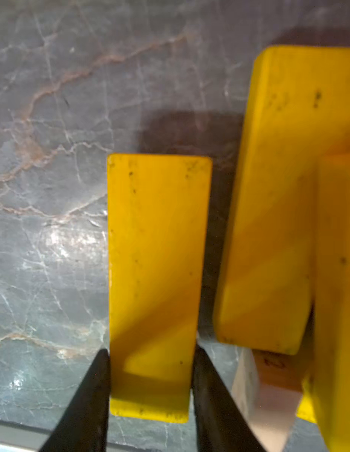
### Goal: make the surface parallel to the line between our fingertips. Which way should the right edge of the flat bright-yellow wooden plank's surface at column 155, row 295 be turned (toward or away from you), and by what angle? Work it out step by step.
Normal (right, down, forward): (0.02, 0.23, -0.97)
Line between the fingertips: (1.00, 0.01, 0.10)
Result: Turn it 4° away from me.

